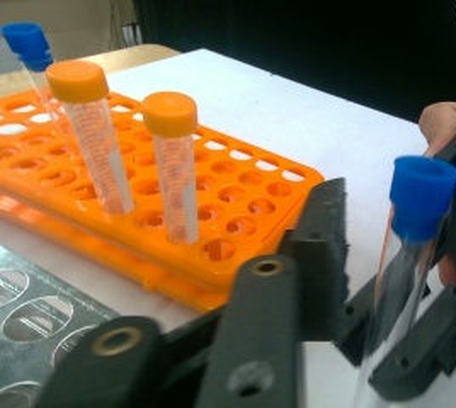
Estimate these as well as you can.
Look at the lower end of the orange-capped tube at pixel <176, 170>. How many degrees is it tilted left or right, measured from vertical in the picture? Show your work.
Ends: lower <184, 244>; upper <168, 92>
Result: Right by 6°
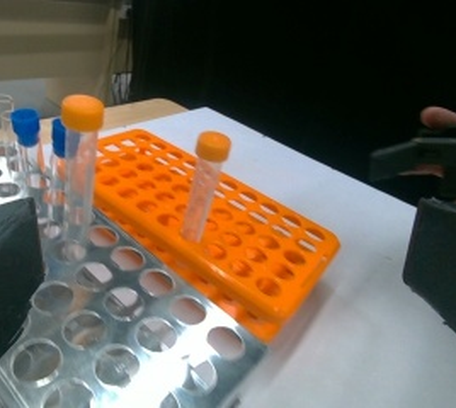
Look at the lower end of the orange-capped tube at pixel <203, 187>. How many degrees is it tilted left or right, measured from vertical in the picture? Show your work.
Ends: lower <190, 241>; upper <216, 132>
Result: Left by 14°
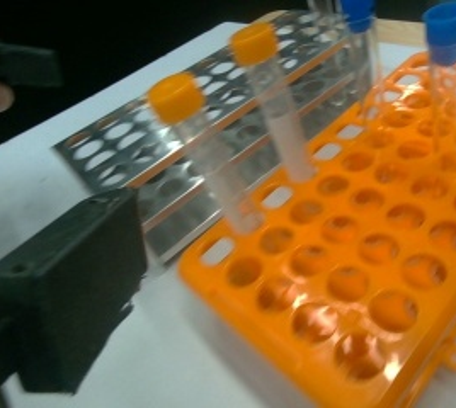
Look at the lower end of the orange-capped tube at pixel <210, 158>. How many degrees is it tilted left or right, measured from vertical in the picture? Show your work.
Ends: lower <250, 232>; upper <166, 77>
Result: Right by 29°
